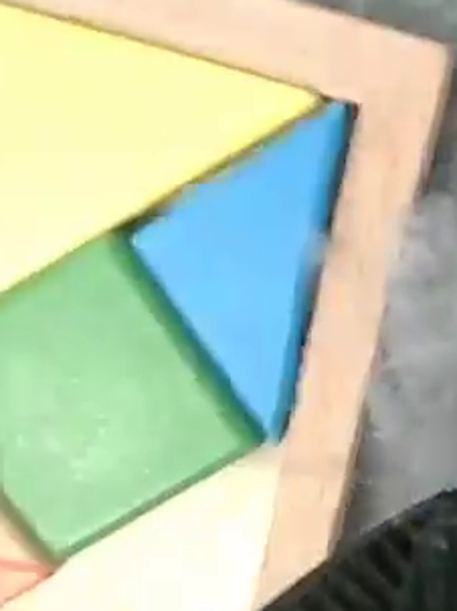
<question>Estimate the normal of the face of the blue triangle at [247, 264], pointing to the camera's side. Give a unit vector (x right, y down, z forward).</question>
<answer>x=-0.25, y=0.18, z=-0.95</answer>
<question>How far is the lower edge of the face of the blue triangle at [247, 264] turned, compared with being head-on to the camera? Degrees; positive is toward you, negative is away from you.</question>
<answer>-8</answer>
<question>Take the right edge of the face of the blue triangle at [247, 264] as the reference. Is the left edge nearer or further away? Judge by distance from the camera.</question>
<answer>Further away.</answer>
